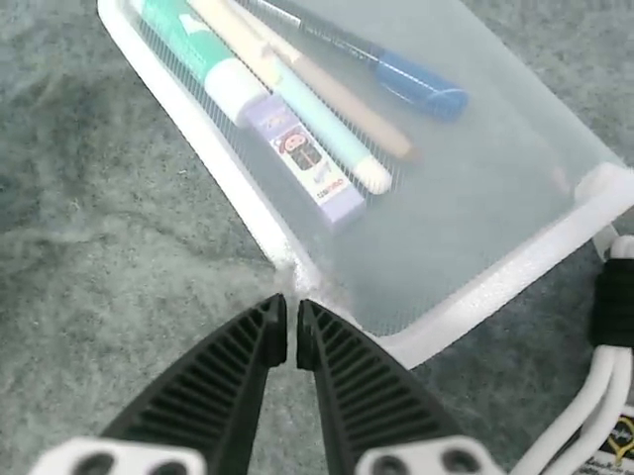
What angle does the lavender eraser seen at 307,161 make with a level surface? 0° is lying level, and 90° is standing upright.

5°

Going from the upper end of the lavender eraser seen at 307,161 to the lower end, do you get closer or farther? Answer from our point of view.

closer

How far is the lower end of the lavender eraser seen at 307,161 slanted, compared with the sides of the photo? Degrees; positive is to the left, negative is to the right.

-39

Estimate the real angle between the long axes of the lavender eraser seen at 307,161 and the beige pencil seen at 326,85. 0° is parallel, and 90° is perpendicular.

8°

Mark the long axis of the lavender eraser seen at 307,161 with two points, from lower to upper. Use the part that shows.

353,218 and 258,100

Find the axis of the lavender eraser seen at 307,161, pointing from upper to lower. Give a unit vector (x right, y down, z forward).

[0.60, 0.77, -0.21]

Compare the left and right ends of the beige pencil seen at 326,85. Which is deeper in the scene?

left

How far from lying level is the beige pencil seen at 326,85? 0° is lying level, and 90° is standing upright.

3°

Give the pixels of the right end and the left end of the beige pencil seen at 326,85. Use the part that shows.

412,158 and 229,3

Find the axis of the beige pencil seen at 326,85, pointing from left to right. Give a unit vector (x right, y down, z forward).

[0.71, 0.67, -0.22]

